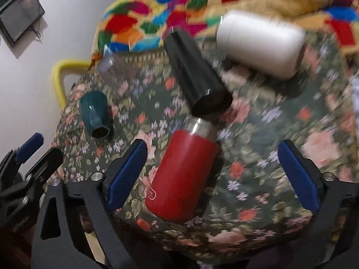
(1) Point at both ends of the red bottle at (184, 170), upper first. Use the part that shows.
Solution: (204, 119) and (164, 219)
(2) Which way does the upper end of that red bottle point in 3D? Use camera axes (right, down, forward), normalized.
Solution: (0.39, -0.90, 0.18)
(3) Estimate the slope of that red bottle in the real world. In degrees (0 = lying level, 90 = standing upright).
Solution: 1°
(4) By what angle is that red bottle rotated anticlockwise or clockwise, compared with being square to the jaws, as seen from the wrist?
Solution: 25° clockwise
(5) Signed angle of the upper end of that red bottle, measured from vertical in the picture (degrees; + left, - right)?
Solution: -21
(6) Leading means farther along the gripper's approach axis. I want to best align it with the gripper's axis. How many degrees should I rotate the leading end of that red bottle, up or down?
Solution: turn it 47° down
